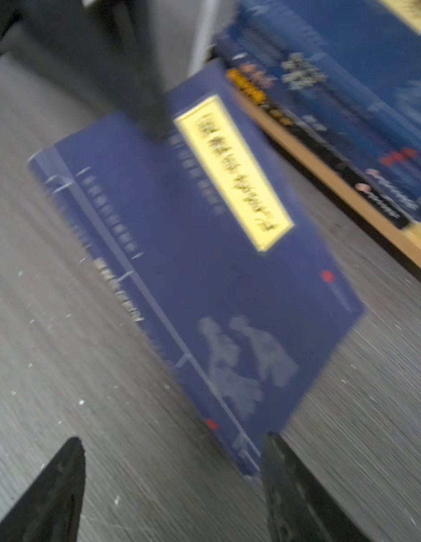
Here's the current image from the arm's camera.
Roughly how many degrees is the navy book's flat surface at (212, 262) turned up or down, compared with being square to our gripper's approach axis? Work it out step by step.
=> Normal (right, down, forward): [0.50, -0.18, -0.85]
Fingers: [-0.12, -0.44, 0.89]
Result: 38° up.
